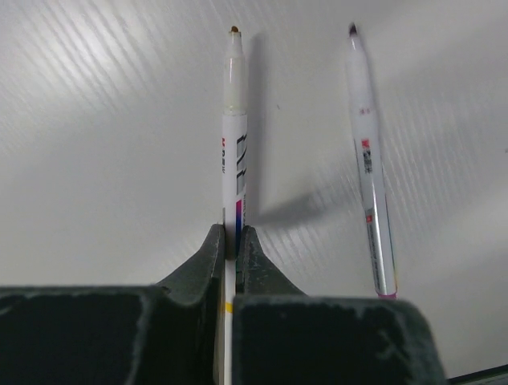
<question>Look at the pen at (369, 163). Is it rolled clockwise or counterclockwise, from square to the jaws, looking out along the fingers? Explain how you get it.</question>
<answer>Ends: upper (352, 23); lower (385, 297)
Axis, lower to upper (right, down, forward): [-0.24, -0.91, -0.34]
Fingers: [0.01, -0.76, 0.65]
Result: CCW.</answer>
